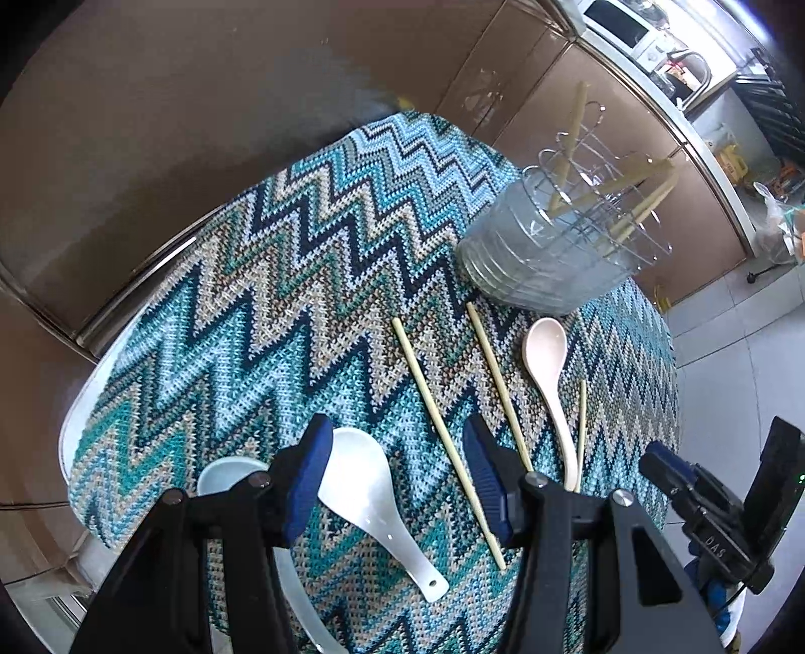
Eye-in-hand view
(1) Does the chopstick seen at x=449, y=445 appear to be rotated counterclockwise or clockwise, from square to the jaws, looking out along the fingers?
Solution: counterclockwise
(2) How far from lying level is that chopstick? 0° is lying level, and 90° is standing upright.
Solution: 0°
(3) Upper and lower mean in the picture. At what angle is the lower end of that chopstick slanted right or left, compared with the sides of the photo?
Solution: 24° right
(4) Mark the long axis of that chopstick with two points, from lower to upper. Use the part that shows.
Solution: x=504, y=570 and x=392, y=318
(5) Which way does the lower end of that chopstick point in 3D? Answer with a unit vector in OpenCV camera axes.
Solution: x=0.40, y=0.89, z=-0.23
